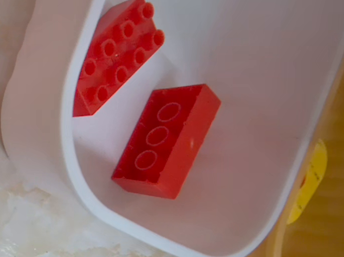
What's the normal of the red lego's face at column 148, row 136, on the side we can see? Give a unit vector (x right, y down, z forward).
(-0.50, -0.53, -0.69)
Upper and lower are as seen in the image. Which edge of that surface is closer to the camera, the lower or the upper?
lower
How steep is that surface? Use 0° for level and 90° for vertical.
88 deg
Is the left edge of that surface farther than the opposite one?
yes
